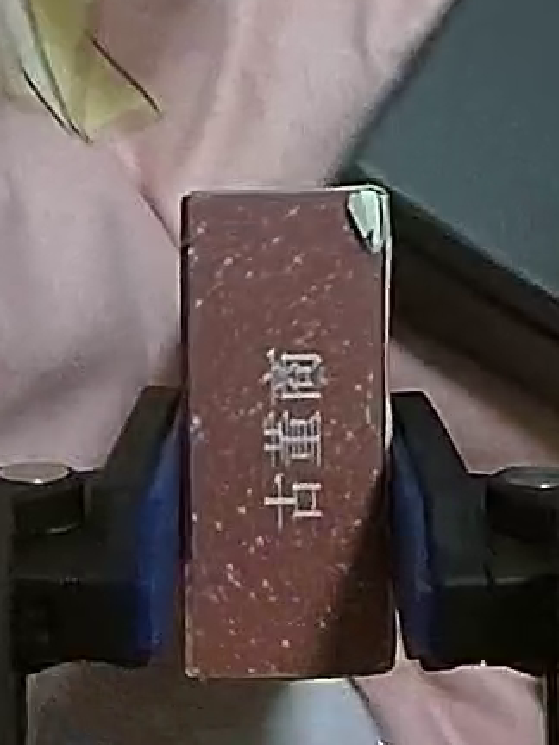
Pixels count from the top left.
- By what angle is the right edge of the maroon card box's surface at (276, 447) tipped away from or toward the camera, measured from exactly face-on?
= 4 degrees away
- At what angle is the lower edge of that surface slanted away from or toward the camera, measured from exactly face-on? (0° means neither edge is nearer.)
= 8 degrees toward
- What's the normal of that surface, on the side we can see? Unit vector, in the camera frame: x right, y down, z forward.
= [0.08, -0.19, -0.98]
